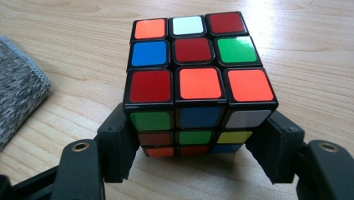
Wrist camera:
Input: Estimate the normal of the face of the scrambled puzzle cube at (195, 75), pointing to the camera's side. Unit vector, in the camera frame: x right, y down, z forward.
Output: [-0.02, -0.52, -0.86]
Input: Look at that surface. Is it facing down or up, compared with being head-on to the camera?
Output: up
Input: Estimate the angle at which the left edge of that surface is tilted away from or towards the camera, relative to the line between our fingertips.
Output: 2° away
